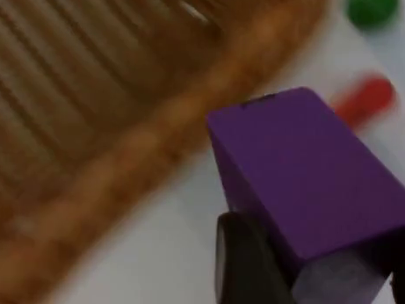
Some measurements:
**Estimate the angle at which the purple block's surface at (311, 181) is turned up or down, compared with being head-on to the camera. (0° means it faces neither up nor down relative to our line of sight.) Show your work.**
Normal (right, down, forward): x=0.03, y=-0.67, z=-0.75
Result: Up by 40°

